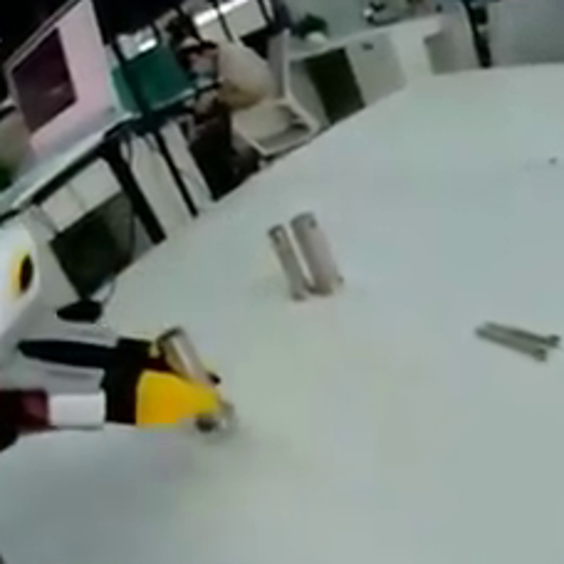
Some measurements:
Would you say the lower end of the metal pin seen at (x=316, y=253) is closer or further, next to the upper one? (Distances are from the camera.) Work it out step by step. Ends: lower (x=331, y=293); upper (x=301, y=214)
Axis, upper to lower (right, down, forward): x=0.36, y=0.84, z=0.40
Result: further
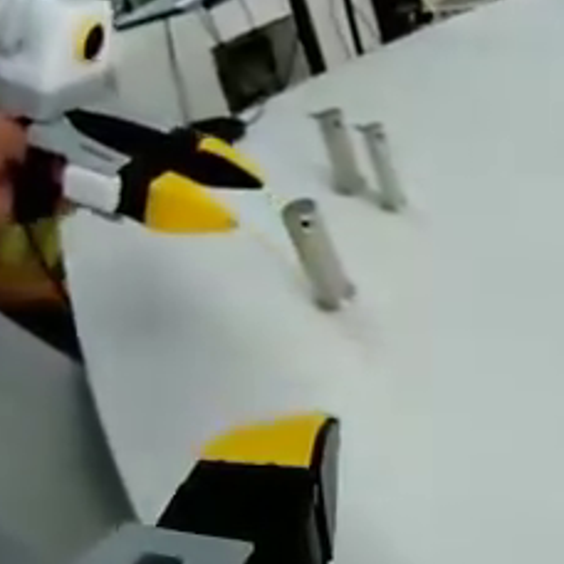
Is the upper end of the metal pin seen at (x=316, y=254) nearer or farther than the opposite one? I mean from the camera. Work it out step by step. Ends: upper (x=295, y=201); lower (x=339, y=307)
Axis, lower to upper (right, down, forward): x=-0.37, y=-0.75, z=-0.55
Result: nearer
